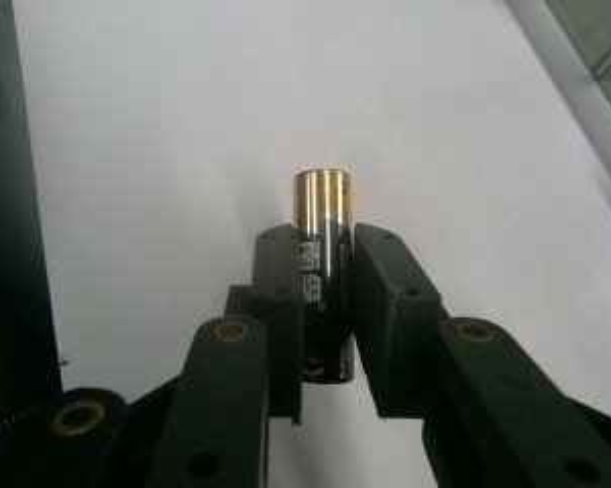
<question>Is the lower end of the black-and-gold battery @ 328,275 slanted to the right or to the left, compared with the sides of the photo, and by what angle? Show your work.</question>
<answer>Ends: lower 327,383; upper 328,169
Result: 0 deg</answer>
